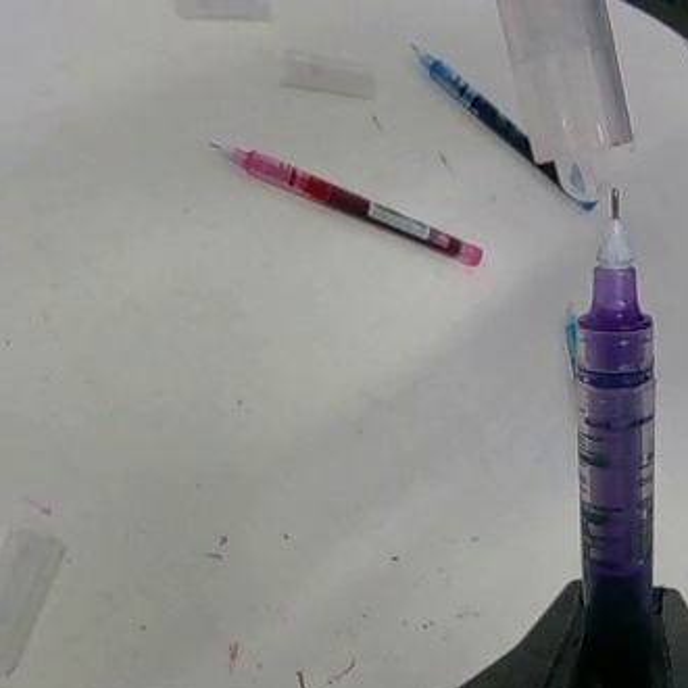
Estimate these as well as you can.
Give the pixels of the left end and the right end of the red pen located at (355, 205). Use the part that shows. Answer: (211, 145) and (482, 259)
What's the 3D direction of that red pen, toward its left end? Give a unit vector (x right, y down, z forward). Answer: [-0.93, -0.28, -0.25]
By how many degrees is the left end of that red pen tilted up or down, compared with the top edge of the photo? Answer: 23 degrees up
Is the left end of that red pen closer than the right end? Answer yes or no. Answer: yes
